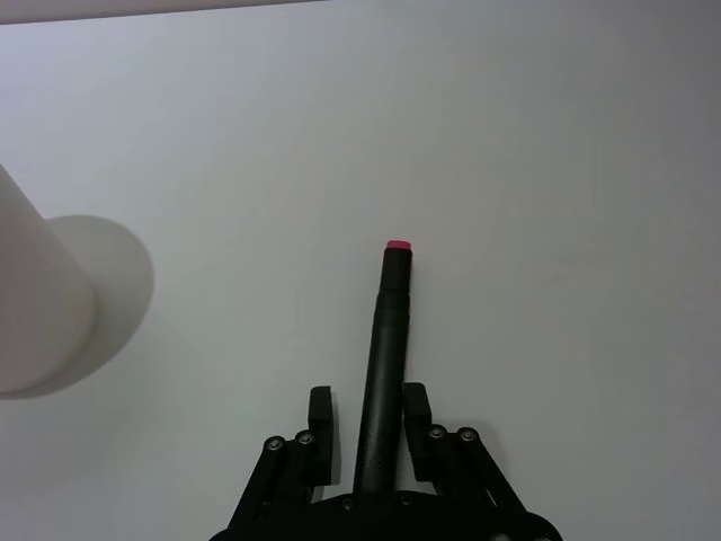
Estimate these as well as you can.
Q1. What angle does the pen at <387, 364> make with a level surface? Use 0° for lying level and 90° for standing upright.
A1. 3 degrees

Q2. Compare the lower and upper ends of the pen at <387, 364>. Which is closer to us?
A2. the lower end

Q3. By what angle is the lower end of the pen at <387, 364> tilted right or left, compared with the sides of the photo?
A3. left by 6 degrees

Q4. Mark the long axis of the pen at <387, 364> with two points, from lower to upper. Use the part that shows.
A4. <373, 501> and <399, 240>

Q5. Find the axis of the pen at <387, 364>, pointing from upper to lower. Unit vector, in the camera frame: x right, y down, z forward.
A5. [-0.12, 0.86, -0.49]

